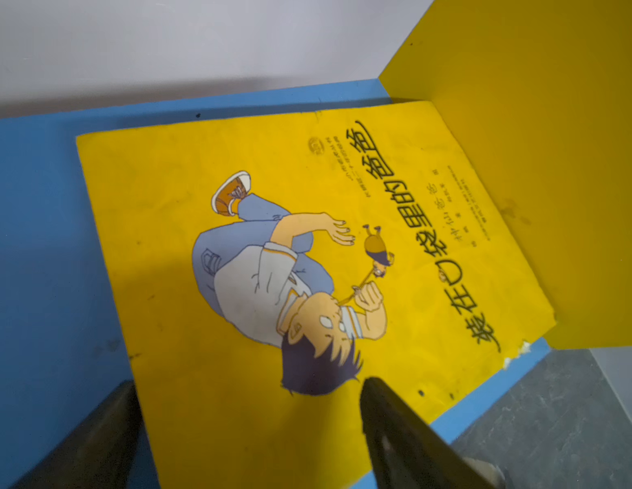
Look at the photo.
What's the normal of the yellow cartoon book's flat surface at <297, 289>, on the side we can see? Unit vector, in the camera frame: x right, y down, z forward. x=0.47, y=-0.35, z=-0.81
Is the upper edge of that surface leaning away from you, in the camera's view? yes
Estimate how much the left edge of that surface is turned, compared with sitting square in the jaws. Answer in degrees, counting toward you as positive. 14
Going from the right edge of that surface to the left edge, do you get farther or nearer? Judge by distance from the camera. nearer
